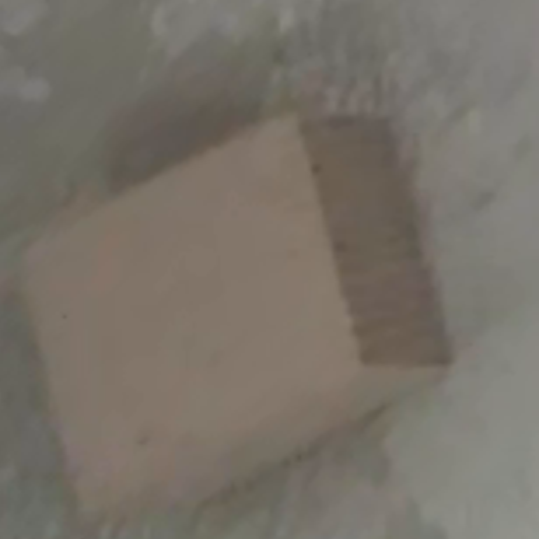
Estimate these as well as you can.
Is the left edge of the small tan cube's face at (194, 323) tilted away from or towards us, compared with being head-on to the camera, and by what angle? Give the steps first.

Normal (right, down, forward): x=-0.48, y=-0.07, z=-0.87
Result: 30 degrees away

